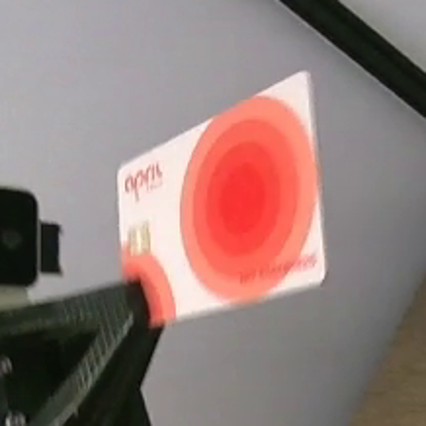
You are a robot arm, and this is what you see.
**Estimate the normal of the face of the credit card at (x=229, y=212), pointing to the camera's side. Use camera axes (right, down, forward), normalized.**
[-0.75, -0.14, -0.64]

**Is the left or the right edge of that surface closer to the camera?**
right

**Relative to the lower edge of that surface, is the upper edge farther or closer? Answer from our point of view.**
farther

